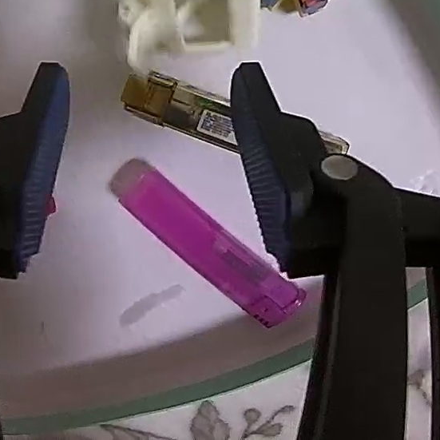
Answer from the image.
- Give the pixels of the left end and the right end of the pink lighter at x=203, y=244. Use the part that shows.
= x=120, y=167 and x=291, y=315
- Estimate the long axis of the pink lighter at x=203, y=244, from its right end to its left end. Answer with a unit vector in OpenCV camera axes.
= x=-0.73, y=-0.68, z=-0.05
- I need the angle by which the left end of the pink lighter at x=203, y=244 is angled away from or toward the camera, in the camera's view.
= 4° toward
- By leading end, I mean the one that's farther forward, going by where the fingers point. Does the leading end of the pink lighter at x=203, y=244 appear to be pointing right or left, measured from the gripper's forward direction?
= Left
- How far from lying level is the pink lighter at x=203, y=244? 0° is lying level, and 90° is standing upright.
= 3°
